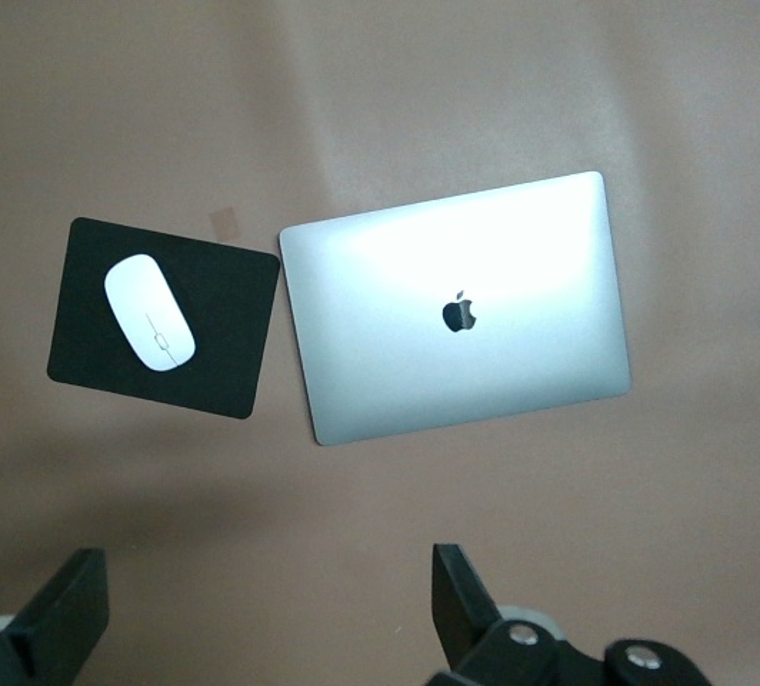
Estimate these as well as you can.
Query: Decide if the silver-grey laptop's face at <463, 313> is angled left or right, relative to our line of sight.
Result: right
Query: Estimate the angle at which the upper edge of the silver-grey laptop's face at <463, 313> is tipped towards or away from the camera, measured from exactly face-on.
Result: 1° towards
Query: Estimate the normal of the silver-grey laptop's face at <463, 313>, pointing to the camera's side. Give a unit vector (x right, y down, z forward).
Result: (0.09, 0.07, -0.99)
